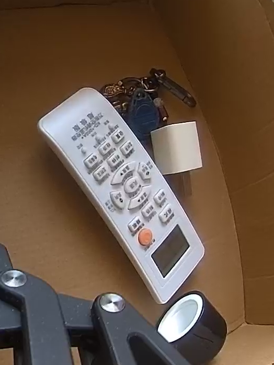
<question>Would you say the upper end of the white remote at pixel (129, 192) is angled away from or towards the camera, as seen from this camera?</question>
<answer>Towards the camera</answer>
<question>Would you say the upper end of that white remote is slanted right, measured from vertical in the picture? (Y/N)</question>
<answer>N</answer>
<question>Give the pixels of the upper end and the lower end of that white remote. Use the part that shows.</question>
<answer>(62, 100) and (186, 288)</answer>
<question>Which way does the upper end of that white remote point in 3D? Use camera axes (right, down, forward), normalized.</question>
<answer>[-0.58, -0.79, -0.22]</answer>
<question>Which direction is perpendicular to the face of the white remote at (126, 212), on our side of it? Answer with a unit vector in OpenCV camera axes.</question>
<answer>[0.55, -0.17, -0.82]</answer>
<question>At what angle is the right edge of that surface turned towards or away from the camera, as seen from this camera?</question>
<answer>32° away from the camera</answer>
